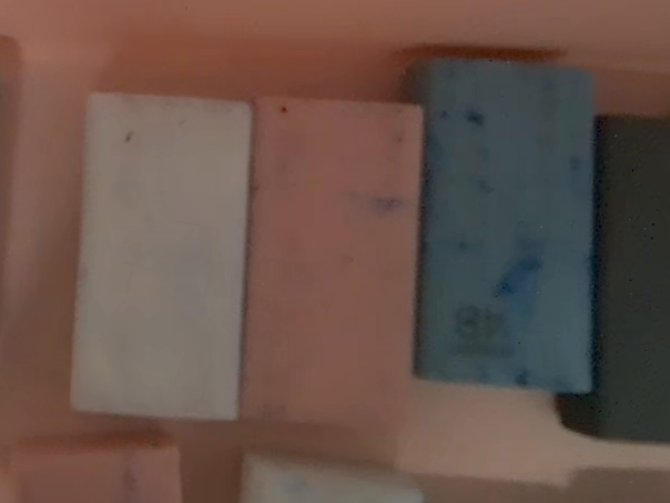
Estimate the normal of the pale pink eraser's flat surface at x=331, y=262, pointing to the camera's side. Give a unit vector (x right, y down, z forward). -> x=0.31, y=0.09, z=-0.95
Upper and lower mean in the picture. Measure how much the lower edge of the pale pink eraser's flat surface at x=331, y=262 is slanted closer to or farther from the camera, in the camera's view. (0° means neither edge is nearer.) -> 6 degrees farther from the camera.
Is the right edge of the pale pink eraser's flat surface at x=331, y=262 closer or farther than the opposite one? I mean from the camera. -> Farther.
